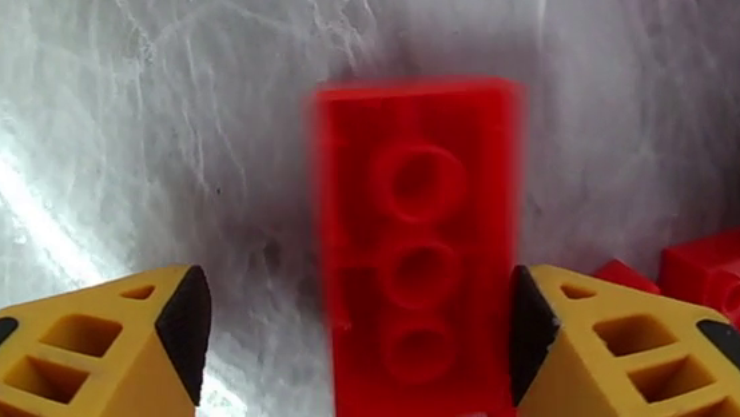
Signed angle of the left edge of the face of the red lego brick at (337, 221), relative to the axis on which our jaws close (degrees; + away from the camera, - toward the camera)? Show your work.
Normal (right, down, forward): x=0.06, y=0.32, z=-0.95
Line between the fingertips: x=1.00, y=-0.01, z=0.03
Result: -2
